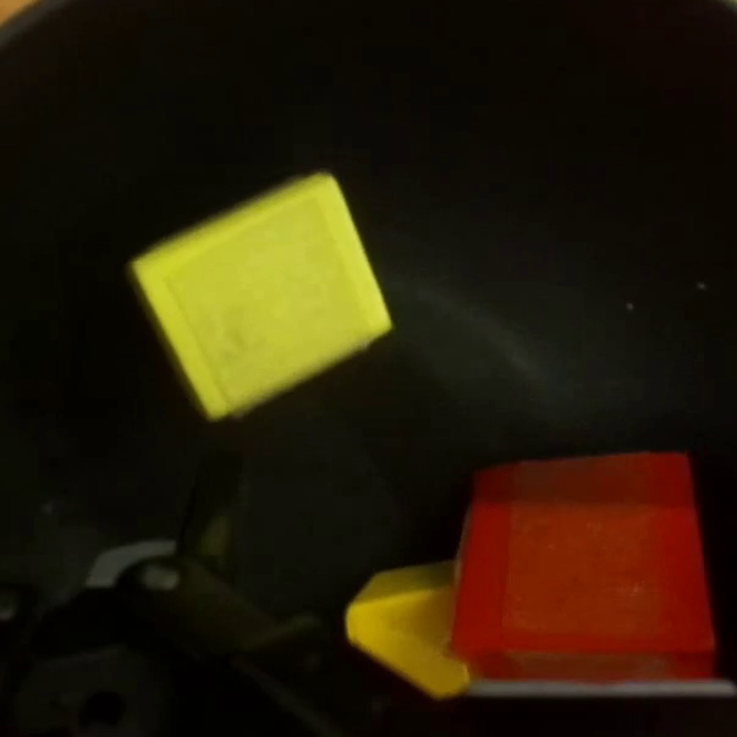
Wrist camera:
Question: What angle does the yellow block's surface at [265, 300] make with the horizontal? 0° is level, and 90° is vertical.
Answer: 9°

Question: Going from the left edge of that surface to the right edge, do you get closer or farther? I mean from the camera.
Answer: farther

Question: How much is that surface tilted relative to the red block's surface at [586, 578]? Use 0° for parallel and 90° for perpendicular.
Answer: 72°

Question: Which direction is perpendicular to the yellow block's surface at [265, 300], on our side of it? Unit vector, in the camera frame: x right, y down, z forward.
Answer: x=0.30, y=0.13, z=-0.95

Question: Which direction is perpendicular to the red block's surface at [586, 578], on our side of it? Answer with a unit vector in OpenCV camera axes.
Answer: x=-0.23, y=-0.83, z=-0.51

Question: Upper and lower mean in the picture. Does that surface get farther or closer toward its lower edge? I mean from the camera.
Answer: closer

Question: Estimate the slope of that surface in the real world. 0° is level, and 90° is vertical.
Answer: 63°

